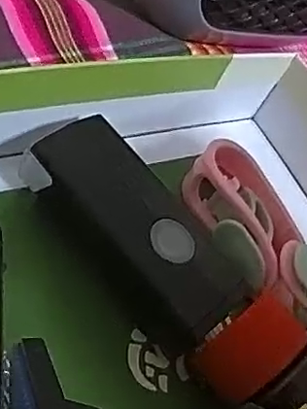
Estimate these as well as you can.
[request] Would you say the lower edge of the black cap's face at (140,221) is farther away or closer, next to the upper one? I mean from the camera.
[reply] closer
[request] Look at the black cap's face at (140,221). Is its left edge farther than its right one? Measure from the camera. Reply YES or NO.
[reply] NO
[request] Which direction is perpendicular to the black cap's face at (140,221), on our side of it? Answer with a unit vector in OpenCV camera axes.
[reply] x=0.42, y=-0.55, z=-0.72
